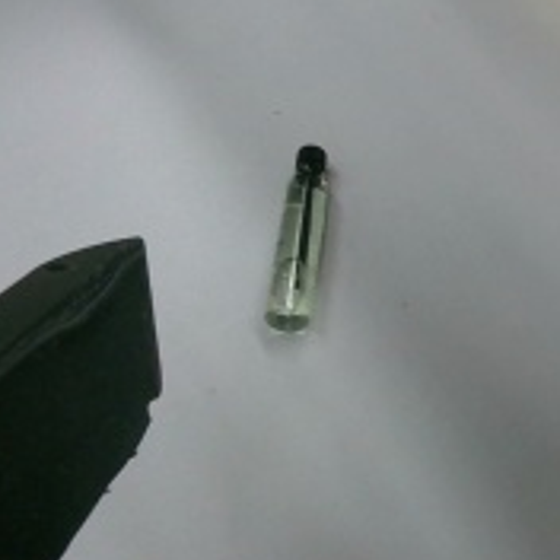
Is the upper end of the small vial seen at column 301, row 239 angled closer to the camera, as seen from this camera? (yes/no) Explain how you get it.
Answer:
Ends: upper column 315, row 147; lower column 287, row 332
Axis, lower to upper (right, down, forward): (0.13, -0.83, 0.54)
Result: no
